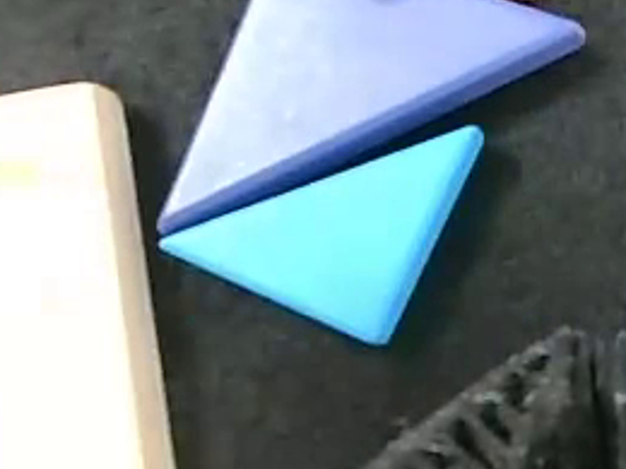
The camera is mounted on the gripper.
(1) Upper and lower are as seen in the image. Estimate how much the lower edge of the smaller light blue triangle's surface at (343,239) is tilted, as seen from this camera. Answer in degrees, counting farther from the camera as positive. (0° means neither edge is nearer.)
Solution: -7
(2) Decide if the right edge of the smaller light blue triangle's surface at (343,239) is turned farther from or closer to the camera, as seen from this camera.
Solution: Closer to the camera.
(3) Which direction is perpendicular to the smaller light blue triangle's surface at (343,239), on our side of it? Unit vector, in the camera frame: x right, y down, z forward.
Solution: (-0.32, -0.13, -0.94)
